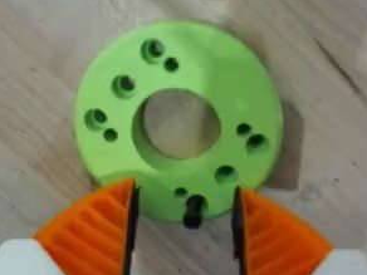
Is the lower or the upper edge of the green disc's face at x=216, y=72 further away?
The lower edge.

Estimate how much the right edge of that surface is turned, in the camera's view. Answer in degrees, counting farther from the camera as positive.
0

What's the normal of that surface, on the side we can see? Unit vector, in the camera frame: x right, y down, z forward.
x=-0.07, y=0.28, z=-0.96

